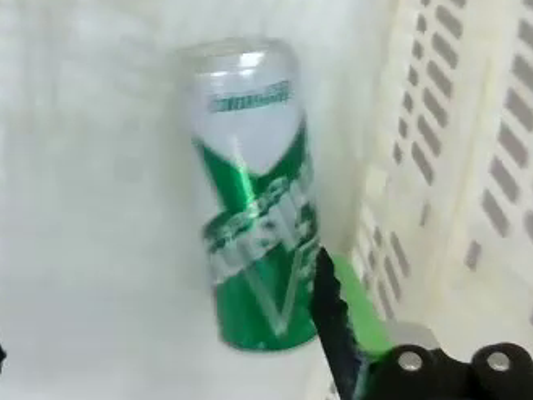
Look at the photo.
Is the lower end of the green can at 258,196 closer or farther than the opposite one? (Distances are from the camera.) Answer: Farther.
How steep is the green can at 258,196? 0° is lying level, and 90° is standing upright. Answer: 4 deg.
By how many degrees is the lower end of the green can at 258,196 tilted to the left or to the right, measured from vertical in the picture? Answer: 3 deg to the right.
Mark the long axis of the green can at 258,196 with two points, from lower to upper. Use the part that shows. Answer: 261,353 and 247,39
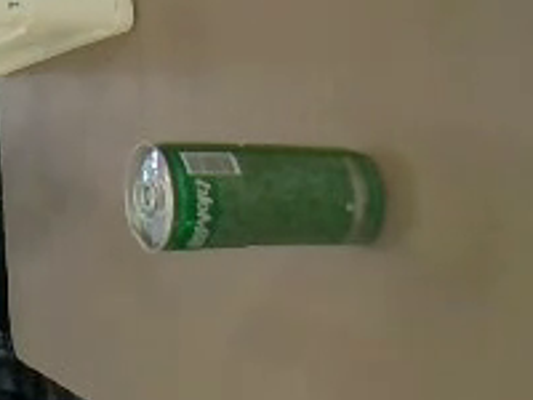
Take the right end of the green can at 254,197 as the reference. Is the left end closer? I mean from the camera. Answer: Yes.
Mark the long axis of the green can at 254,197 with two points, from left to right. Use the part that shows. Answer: 126,196 and 382,202
